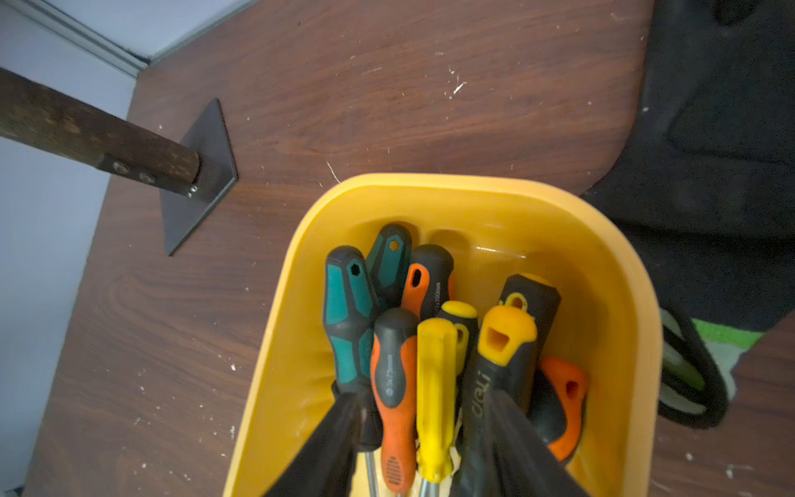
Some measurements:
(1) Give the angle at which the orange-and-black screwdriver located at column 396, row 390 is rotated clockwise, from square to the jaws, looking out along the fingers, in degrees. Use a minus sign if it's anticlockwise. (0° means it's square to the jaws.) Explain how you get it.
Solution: Ends: upper column 393, row 308; lower column 399, row 494
Axis, lower to upper (right, down, forward): [-0.03, -0.99, -0.12]
Fingers: [0.05, -0.44, 0.90]
Result: -2
